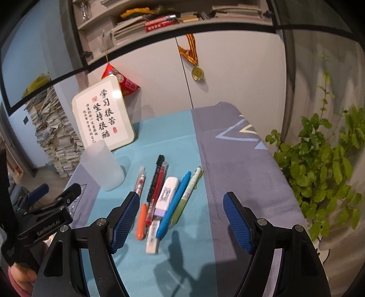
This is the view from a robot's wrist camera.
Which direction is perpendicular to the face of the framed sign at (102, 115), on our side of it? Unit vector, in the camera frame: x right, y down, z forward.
x=0.14, y=0.16, z=-0.98
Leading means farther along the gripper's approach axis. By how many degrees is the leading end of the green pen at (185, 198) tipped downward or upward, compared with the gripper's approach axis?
33° upward.
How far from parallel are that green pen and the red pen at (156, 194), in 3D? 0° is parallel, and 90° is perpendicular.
19°.
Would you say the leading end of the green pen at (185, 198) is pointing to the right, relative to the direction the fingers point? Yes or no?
Yes.
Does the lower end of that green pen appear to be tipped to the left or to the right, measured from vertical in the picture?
To the left.
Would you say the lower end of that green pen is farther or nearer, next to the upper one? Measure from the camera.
Nearer.
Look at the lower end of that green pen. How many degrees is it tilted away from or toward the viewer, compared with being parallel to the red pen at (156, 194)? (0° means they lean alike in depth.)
8° away from the viewer.
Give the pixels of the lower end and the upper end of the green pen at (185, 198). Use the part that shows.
(169, 228) and (201, 166)
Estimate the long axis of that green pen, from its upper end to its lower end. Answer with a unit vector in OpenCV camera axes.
x=-0.42, y=0.63, z=-0.65
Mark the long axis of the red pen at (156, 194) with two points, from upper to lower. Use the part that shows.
(165, 162) and (147, 226)
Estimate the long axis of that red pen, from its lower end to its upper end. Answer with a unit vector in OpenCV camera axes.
x=0.11, y=-0.61, z=0.79
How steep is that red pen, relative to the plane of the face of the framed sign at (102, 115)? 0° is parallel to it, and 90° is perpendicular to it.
58°.
